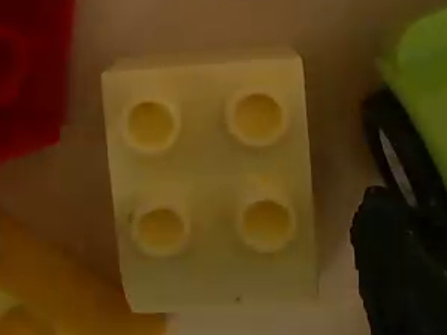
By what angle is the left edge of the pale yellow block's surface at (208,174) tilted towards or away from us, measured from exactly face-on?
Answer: 1° away.
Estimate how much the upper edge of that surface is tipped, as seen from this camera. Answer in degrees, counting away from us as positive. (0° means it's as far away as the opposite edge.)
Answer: -18
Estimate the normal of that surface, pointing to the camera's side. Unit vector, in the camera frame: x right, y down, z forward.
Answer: x=0.00, y=0.29, z=-0.96
